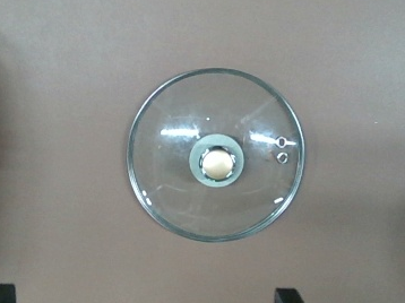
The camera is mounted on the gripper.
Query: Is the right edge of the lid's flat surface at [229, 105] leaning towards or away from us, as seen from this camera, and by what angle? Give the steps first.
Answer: Normal (right, down, forward): x=0.03, y=0.15, z=-0.99
Result: away by 5°
